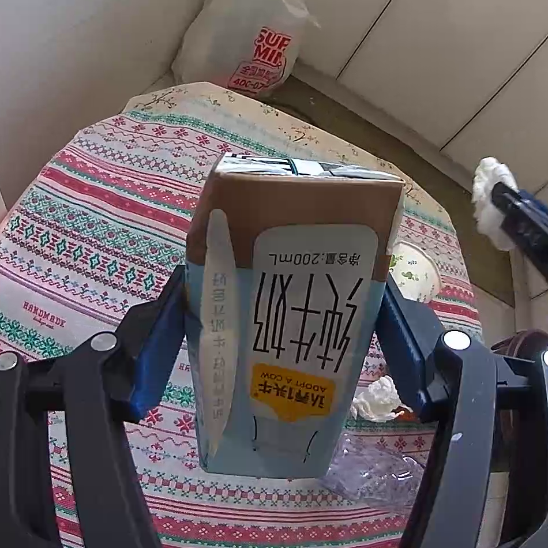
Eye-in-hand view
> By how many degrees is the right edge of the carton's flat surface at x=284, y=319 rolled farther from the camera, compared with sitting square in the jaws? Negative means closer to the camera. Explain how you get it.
Normal (right, down, forward): x=-0.03, y=0.33, z=-0.94
Line between the fingertips: x=1.00, y=0.01, z=-0.01
Result: -2
